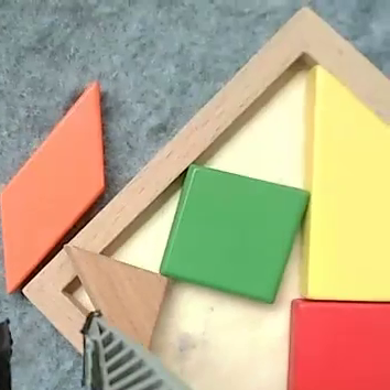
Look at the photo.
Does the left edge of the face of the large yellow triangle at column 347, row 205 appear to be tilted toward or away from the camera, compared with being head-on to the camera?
Toward.
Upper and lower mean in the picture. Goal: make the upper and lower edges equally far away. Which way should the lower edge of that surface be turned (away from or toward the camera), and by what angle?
Turn it 3 degrees away from the camera.
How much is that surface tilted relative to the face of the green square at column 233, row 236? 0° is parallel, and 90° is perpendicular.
1 degree.
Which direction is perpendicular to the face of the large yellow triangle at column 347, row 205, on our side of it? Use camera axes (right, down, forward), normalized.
[0.12, -0.07, -0.99]
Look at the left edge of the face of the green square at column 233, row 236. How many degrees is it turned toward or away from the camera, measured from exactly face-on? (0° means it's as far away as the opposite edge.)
10 degrees toward.
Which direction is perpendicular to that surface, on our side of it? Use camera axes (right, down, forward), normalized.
[0.10, -0.06, -0.99]
